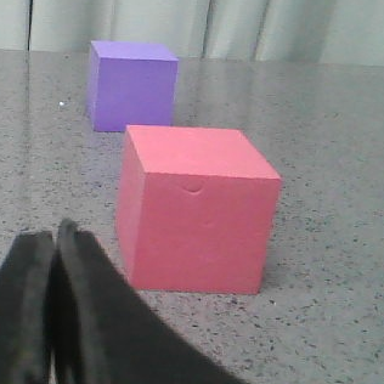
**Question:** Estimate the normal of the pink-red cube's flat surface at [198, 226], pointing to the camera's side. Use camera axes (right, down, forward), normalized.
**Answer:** [0.18, 0.44, -0.88]

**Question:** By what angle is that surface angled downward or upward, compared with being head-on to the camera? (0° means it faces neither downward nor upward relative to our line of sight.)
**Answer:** 30 degrees downward

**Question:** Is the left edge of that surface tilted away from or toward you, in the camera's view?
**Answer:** Toward me

